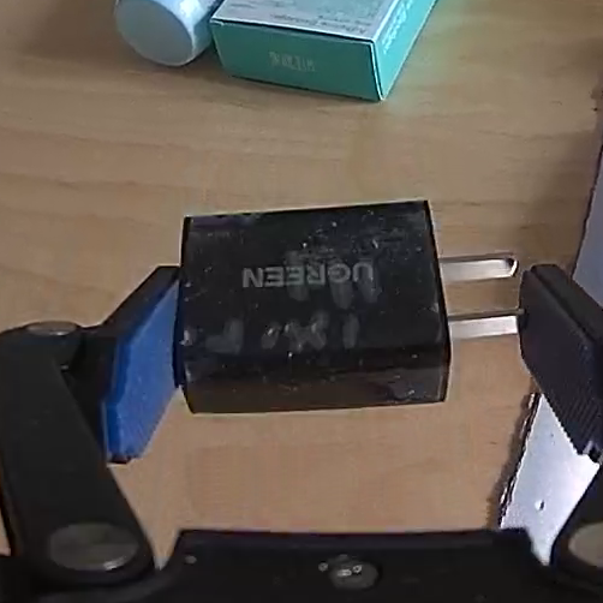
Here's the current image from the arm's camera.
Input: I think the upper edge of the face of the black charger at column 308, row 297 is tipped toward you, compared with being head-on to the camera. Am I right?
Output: Nope
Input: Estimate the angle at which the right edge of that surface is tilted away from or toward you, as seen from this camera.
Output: 7 deg toward me
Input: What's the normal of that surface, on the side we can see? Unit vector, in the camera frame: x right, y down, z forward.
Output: (-0.10, -0.55, -0.83)
